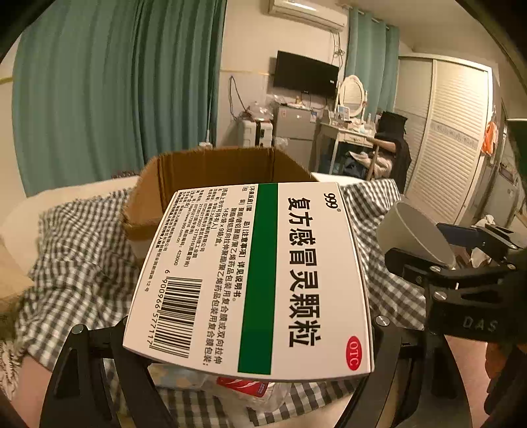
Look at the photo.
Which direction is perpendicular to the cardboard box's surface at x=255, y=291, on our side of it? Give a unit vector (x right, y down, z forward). [-0.10, -0.68, -0.73]
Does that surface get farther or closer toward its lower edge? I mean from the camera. Closer
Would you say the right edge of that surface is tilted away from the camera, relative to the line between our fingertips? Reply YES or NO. NO
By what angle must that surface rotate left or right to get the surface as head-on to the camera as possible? Turn it right by 8 degrees
